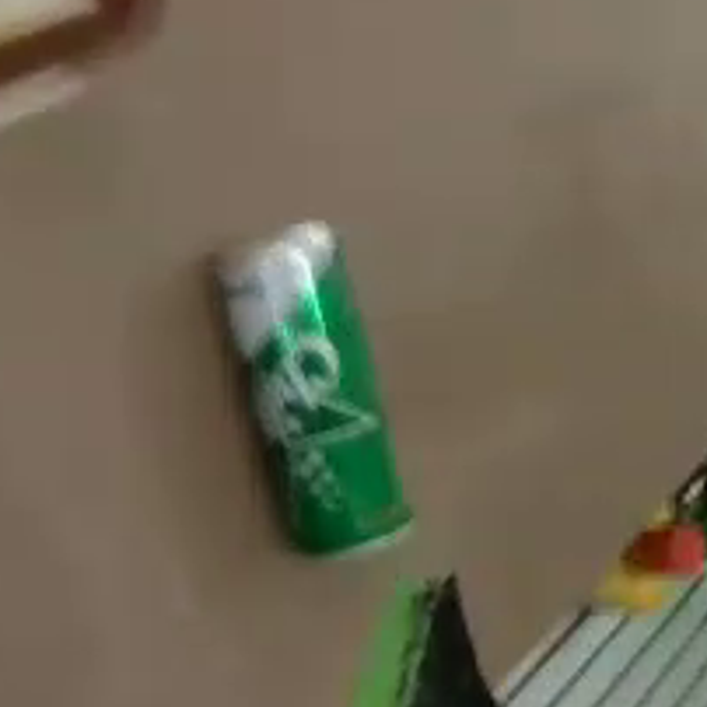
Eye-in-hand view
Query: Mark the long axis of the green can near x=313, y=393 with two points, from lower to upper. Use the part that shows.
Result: x=353, y=555 and x=277, y=229
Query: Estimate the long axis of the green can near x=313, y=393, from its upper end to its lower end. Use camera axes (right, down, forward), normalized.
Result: (0.22, 0.97, 0.12)
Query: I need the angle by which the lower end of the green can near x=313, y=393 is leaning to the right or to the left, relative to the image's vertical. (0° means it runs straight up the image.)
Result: 13° to the right
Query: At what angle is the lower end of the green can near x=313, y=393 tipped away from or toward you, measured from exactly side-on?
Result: 9° away from me
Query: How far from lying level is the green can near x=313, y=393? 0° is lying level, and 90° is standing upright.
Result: 3°
